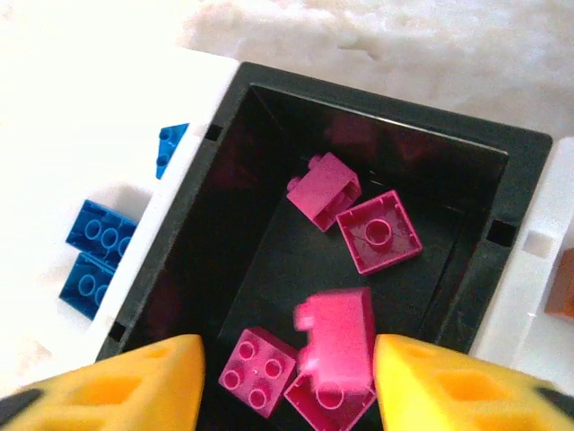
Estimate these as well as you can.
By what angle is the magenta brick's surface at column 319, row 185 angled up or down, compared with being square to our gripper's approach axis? 39° up
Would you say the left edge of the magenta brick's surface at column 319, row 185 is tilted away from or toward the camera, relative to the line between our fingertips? away from the camera
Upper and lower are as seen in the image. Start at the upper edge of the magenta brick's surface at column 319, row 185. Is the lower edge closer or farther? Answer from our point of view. closer
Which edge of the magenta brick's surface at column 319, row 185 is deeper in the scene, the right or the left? the left edge
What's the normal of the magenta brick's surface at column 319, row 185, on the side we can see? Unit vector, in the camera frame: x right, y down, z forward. (-0.31, -0.22, -0.92)
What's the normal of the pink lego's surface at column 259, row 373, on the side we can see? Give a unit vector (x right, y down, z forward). (-0.27, -0.24, -0.93)
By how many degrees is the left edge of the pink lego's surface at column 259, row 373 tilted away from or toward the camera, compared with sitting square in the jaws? 16° away from the camera
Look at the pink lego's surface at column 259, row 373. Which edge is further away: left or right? the left edge
